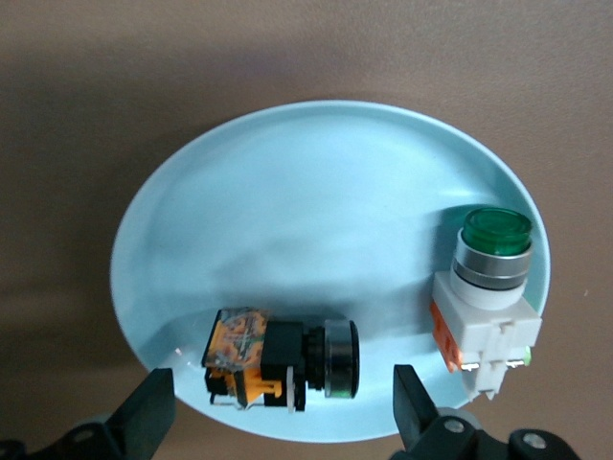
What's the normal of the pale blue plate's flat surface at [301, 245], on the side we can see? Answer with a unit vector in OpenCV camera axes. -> (0.02, 0.50, -0.87)
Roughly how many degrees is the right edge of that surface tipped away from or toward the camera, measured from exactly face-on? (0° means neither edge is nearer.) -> 1° away
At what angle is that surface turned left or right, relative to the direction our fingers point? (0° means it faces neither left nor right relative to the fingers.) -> 1° right
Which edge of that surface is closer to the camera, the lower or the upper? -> upper
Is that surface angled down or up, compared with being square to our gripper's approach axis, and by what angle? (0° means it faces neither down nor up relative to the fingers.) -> 25° down
